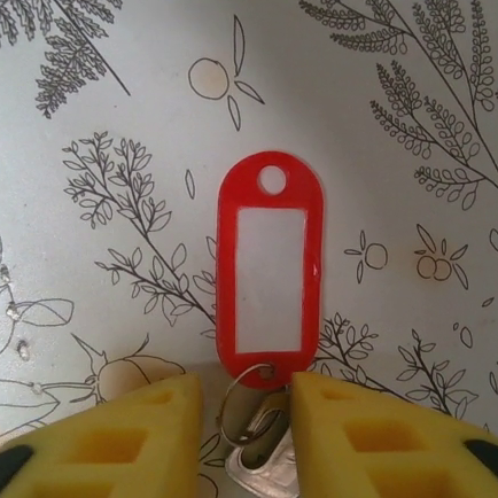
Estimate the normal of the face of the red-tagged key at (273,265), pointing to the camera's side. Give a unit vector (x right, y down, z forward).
x=0.20, y=0.13, z=-0.97
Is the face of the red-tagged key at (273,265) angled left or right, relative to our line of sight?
Right.
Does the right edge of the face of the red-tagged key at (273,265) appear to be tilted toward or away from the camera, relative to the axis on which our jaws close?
Away.
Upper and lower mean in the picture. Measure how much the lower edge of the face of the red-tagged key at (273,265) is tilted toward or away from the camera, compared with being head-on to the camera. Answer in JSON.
{"direction": "away", "degrees": 10}
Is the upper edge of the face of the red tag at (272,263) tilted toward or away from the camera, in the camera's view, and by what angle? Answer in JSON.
{"direction": "toward", "degrees": 10}
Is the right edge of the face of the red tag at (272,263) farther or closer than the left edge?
Farther.
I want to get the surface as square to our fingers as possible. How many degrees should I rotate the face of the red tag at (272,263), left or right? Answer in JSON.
{"turn": "left", "degrees": 11}
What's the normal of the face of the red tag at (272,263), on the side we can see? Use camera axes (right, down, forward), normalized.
x=0.19, y=0.13, z=-0.97
